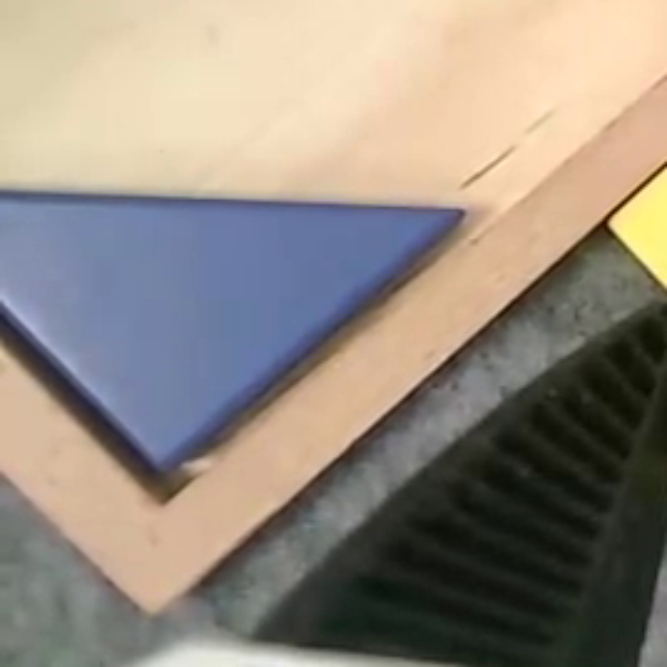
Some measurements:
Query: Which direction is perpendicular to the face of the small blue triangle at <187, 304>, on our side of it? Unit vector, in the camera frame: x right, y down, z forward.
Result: x=-0.14, y=0.03, z=-0.99
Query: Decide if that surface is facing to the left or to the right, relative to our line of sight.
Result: left
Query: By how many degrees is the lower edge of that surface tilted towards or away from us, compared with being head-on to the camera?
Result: 0°
